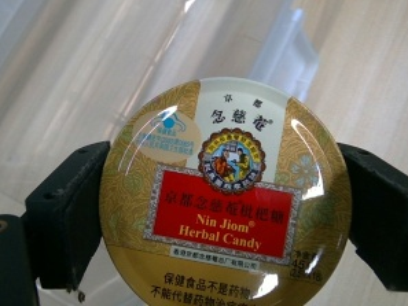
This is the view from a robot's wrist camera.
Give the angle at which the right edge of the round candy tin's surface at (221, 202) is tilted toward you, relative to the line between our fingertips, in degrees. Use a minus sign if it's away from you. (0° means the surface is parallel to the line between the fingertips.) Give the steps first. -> Normal (right, down, forward): [0.01, -0.03, -1.00]
Line between the fingertips: [1.00, 0.00, 0.04]
Result: 2
